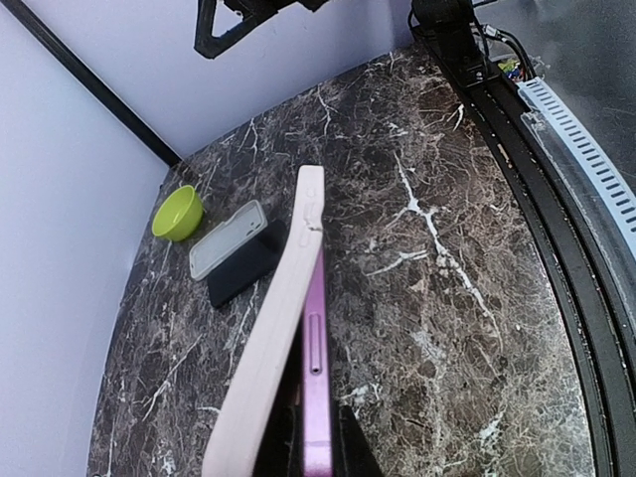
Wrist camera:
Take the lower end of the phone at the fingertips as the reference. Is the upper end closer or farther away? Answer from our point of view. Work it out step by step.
Ends: upper (315,249); lower (317,476)
Axis, lower to upper (right, down, forward): (-0.01, -0.64, 0.77)
Result: farther away
